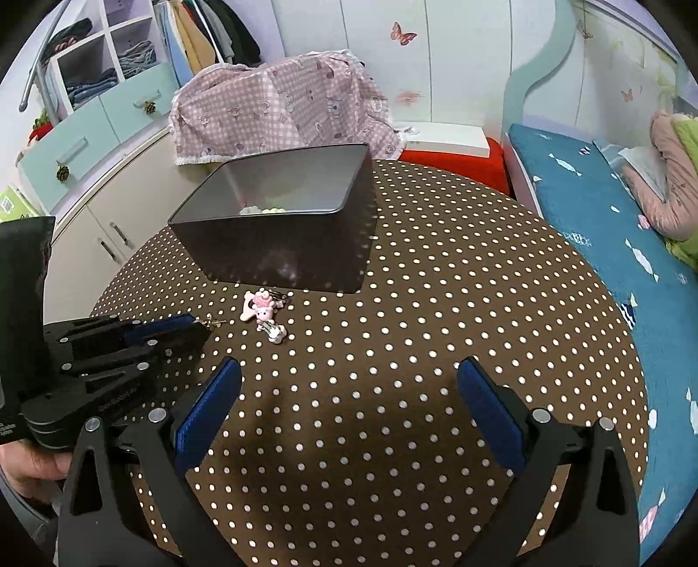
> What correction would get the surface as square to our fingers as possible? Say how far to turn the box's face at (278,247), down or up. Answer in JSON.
{"turn": "up", "degrees": 39}
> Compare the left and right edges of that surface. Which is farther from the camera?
Left
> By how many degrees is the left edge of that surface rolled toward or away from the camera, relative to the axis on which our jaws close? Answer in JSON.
{"direction": "away", "degrees": 12}
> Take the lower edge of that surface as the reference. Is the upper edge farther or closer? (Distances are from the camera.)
Closer
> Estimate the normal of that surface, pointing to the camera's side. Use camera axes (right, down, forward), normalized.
(-0.20, 0.78, -0.59)
